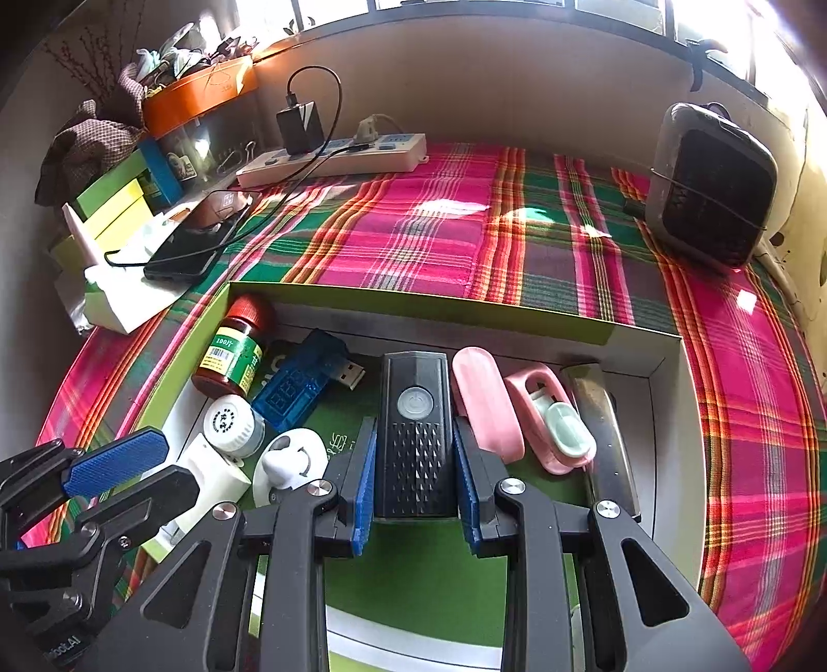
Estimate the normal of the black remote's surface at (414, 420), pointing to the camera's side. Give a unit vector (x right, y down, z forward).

x=-0.08, y=-0.60, z=-0.80

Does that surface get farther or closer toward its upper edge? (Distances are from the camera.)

Farther

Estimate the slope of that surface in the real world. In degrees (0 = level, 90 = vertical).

2 degrees

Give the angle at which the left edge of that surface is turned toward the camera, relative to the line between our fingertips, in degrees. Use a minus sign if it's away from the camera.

-5

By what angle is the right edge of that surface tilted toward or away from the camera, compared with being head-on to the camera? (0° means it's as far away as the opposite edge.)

5 degrees toward

